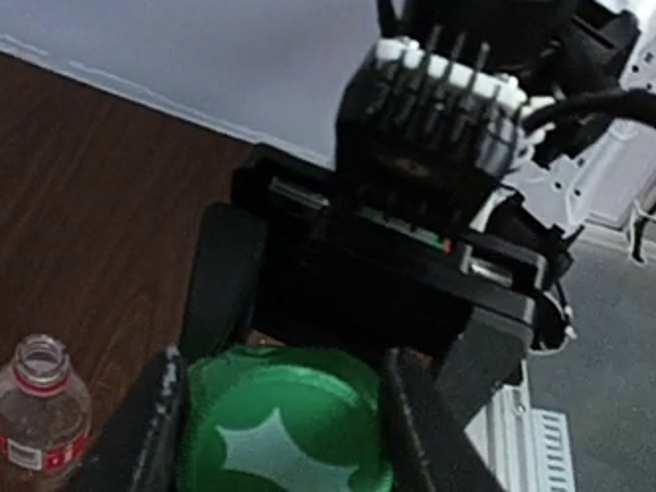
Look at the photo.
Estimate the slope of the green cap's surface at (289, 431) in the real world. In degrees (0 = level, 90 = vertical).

47 degrees

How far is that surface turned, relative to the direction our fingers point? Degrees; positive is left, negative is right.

2

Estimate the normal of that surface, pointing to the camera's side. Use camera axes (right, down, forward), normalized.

[0.04, 0.03, -1.00]

